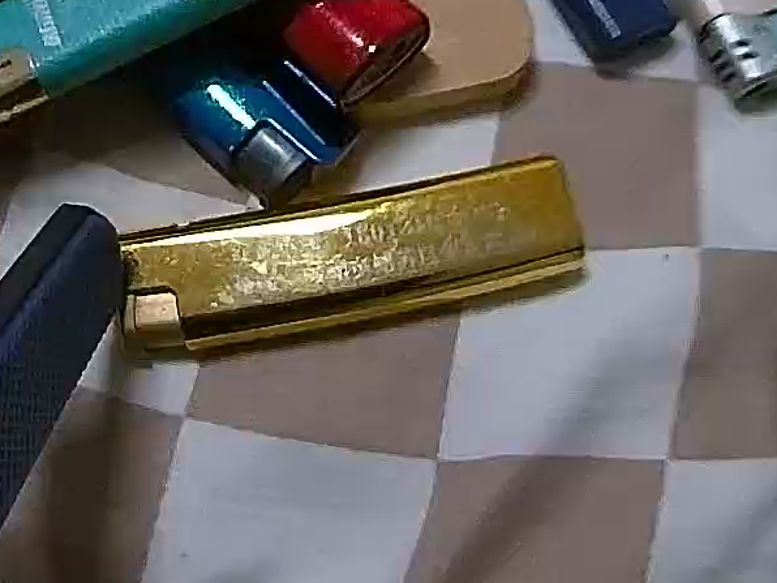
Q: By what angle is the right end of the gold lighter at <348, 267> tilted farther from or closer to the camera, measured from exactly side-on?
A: farther by 5°
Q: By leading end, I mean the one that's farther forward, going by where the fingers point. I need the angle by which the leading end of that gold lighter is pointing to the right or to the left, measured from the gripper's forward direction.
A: right by 72°
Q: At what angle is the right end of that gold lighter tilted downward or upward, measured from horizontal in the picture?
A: up by 11°
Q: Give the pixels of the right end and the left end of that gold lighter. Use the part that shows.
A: <579, 213> and <115, 306>
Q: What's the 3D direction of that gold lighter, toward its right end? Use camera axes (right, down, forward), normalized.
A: (0.97, -0.22, 0.13)
